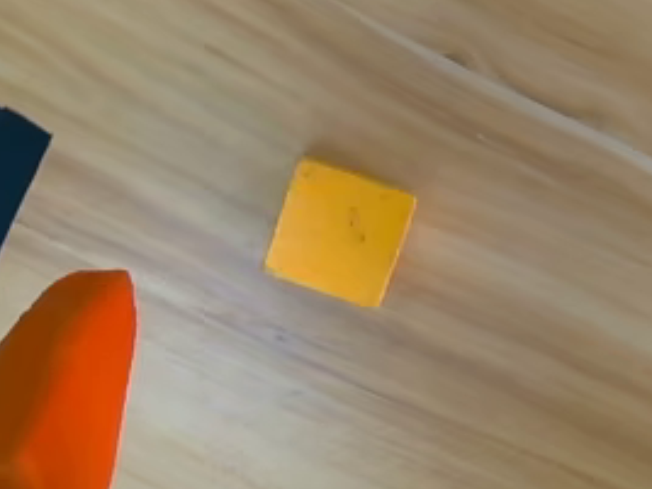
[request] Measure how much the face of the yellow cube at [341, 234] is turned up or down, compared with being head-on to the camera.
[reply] Down by 8 deg.
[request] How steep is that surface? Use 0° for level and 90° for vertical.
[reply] 0 deg.
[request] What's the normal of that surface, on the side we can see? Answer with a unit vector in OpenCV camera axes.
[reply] [-0.01, 0.14, -0.99]
